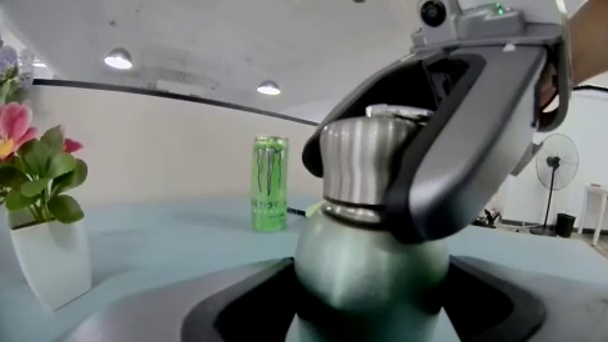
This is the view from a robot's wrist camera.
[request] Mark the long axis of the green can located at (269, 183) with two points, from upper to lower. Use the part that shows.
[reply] (270, 136) and (270, 231)
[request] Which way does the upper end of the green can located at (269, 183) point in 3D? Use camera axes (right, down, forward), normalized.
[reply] [0.04, -1.00, -0.09]
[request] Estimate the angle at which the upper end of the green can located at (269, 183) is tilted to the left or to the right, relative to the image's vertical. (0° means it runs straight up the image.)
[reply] 0 degrees
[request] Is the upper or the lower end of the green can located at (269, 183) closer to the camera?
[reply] upper
